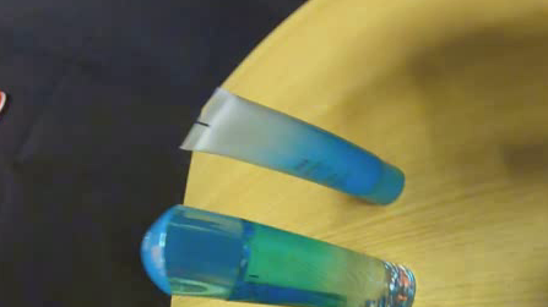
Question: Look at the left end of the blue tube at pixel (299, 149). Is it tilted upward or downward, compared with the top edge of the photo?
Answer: up

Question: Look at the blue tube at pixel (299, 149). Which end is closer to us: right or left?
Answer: left

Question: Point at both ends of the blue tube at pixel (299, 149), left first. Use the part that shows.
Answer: (195, 116) and (399, 193)

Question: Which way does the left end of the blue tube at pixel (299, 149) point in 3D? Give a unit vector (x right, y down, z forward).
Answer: x=-0.86, y=-0.36, z=-0.37

